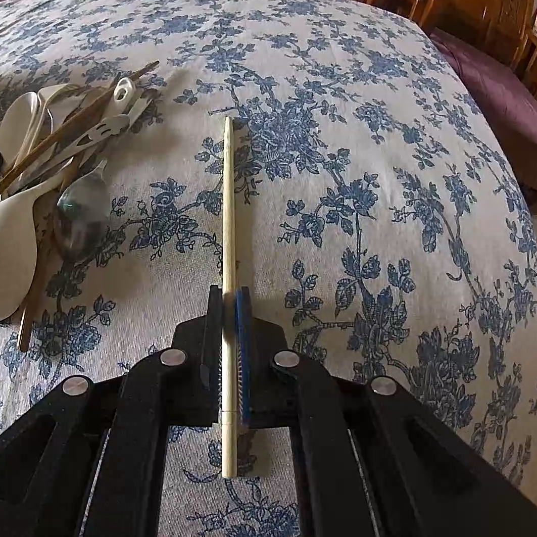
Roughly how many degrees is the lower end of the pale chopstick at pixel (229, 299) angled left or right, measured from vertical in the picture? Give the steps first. Ends: lower (231, 478); upper (228, 116)
Result: 0 deg
